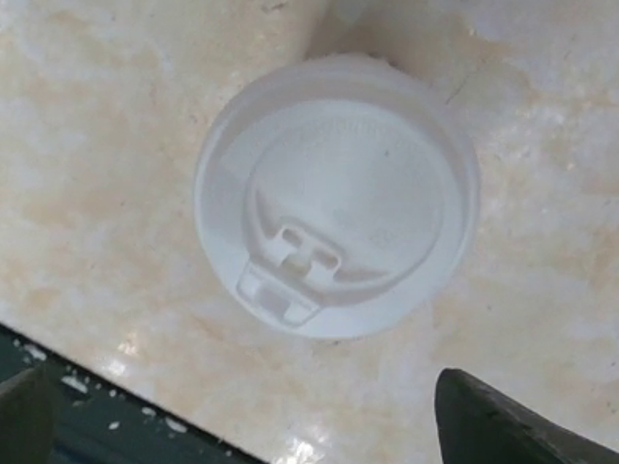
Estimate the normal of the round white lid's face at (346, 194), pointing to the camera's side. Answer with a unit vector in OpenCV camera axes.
[-0.08, 0.45, -0.89]
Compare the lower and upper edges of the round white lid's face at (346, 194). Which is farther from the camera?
the lower edge
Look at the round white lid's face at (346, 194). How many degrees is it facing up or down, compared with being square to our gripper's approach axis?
18 degrees up
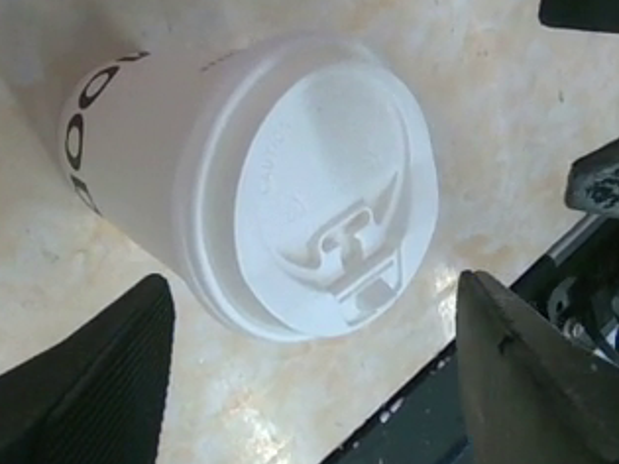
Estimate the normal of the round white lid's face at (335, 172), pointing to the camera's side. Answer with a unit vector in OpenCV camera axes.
[0.67, 0.25, -0.69]
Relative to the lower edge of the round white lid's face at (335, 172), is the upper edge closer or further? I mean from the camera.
closer
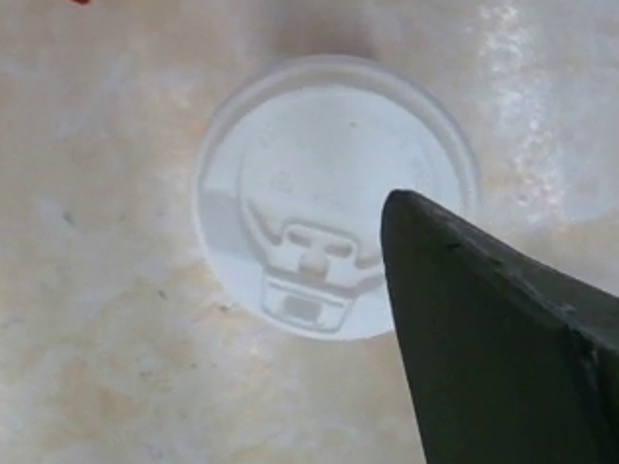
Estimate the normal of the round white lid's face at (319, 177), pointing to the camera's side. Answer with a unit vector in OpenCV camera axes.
[-0.02, 0.29, -0.96]
